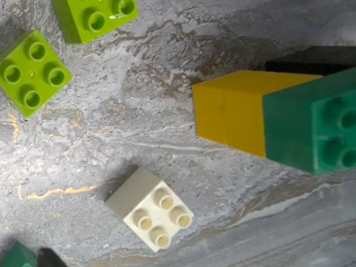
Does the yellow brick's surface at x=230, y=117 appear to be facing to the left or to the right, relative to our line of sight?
left
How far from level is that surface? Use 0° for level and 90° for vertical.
89 deg
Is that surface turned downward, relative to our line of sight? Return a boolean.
true
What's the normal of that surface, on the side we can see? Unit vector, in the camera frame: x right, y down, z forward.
[-0.78, 0.27, -0.57]
